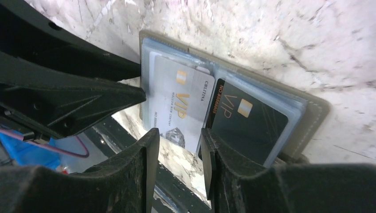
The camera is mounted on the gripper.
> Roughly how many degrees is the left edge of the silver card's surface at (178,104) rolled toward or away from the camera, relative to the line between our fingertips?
33 deg away.
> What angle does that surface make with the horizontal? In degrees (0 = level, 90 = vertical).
6 deg.
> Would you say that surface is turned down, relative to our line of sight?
Yes.
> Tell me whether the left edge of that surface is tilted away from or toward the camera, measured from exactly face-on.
Away.
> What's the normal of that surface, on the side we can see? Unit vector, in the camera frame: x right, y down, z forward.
(-0.54, 0.41, -0.74)
